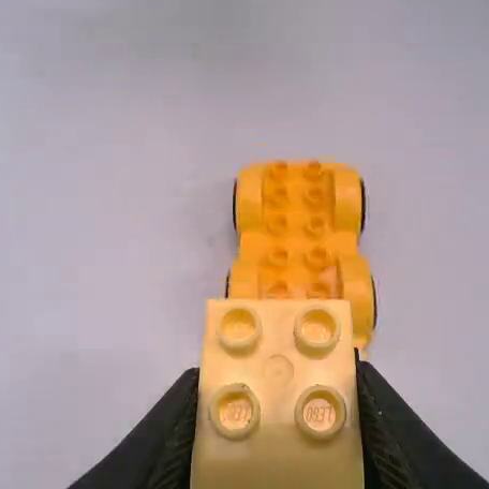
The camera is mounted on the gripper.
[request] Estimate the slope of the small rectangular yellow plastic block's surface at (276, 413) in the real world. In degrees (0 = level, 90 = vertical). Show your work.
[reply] Normal (right, down, forward): [-0.09, -0.44, -0.89]
Up: [-0.09, -0.50, -0.86]
Result: 4 deg
